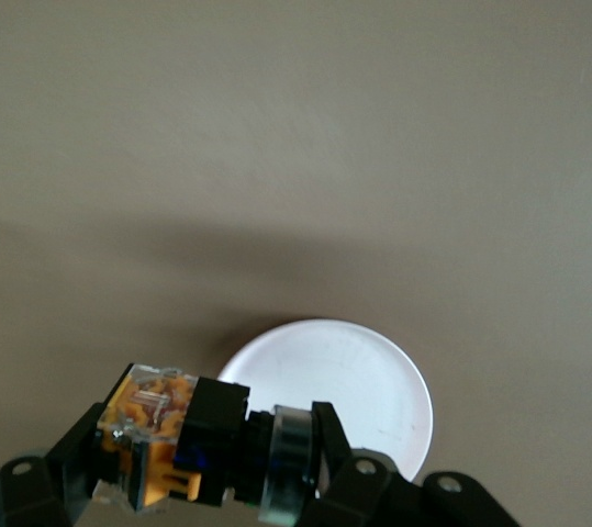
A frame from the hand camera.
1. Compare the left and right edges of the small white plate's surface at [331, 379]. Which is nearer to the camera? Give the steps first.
Normal (right, down, forward): x=0.09, y=0.19, z=-0.98
Result: left
